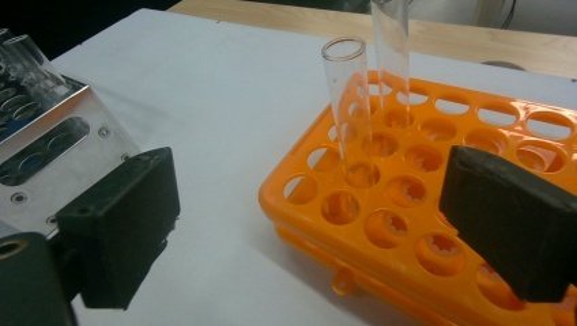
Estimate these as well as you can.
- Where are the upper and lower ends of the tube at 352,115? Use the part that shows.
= 341,37 and 361,188
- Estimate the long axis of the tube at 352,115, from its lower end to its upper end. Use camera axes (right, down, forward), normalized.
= x=-0.25, y=-0.64, z=-0.72
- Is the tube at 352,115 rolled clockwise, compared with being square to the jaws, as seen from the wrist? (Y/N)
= N
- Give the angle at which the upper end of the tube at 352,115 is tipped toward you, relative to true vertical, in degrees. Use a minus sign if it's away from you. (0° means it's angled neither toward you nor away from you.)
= -1
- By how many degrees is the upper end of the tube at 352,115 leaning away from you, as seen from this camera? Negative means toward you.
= -44
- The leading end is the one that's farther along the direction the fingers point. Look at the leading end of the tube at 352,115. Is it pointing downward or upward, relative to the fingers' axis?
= Downward.
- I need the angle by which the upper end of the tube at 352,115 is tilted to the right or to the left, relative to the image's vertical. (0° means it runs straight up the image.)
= 8 degrees to the left.
